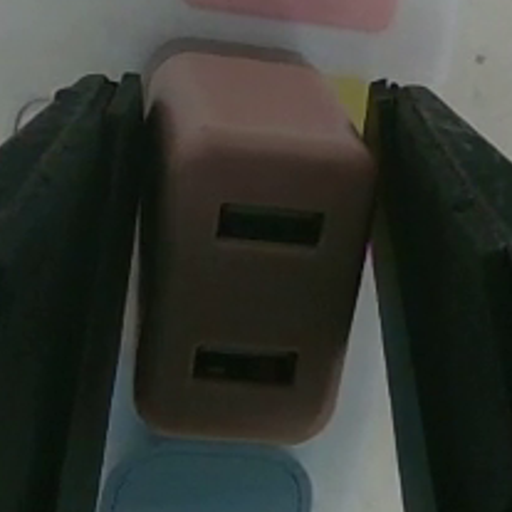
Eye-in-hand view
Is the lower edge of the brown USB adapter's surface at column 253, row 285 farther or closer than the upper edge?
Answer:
Farther.
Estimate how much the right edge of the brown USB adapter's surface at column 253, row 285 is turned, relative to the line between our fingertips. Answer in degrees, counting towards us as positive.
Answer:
-4
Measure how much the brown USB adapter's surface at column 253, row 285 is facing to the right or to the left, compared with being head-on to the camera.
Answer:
Right by 4 deg.
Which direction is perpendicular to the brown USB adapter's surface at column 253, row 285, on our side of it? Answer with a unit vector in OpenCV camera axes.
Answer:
x=0.06, y=0.43, z=-0.90
